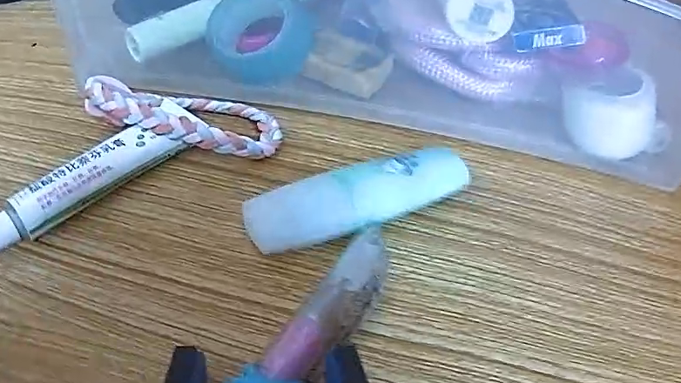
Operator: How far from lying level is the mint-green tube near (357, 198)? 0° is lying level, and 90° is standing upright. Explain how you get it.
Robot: Ends: right (467, 163); left (246, 234)
Axis, left to right (right, down, forward): [0.90, -0.28, 0.33]
Up: [0.06, -0.71, -0.70]
Result: 2 degrees
